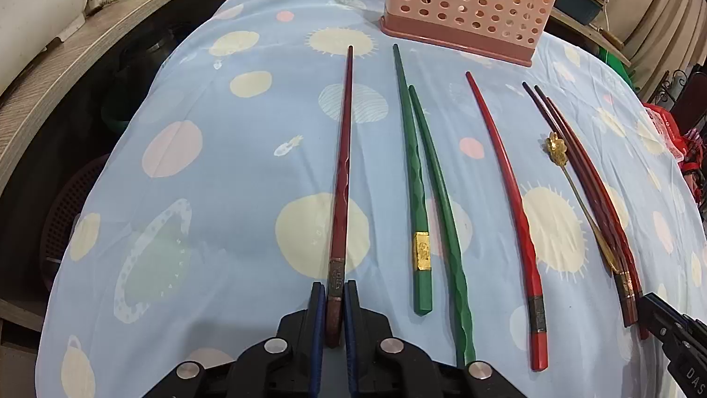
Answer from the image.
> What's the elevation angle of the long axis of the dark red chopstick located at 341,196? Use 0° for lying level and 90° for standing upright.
0°.
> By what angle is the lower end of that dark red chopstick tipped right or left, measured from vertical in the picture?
4° left.
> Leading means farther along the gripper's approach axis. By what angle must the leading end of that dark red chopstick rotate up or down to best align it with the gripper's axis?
Turn it 45° down.
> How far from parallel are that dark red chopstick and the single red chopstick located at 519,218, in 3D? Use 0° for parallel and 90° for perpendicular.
1°.
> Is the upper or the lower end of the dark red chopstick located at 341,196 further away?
The upper end.
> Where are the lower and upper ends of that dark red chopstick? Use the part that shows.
331,347 and 349,45
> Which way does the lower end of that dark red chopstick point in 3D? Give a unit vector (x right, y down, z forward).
x=-0.03, y=0.83, z=-0.55
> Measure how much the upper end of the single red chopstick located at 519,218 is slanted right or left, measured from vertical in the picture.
14° left.
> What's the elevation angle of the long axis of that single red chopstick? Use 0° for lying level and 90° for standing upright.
0°.
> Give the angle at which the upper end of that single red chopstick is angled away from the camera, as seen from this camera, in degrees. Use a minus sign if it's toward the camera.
34
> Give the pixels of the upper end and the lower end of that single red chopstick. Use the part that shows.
466,72 and 538,372
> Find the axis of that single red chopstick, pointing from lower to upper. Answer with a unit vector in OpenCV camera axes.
x=0.04, y=-0.84, z=0.55
